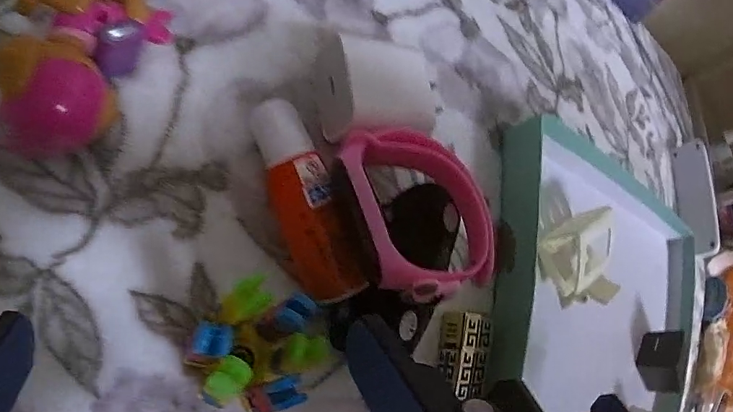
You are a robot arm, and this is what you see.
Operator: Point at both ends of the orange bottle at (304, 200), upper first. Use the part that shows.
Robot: (271, 99) and (333, 302)
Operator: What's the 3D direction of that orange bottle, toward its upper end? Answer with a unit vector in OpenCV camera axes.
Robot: (-0.31, -0.95, 0.09)
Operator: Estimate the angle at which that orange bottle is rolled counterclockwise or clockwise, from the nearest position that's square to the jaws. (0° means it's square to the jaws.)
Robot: Counterclockwise by 16 degrees
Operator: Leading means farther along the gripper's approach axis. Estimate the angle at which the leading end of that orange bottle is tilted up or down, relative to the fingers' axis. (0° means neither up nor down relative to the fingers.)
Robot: Up by 60 degrees
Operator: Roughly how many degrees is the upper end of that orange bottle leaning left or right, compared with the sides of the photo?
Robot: Left by 17 degrees
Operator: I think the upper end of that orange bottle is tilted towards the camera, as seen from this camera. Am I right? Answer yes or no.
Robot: No
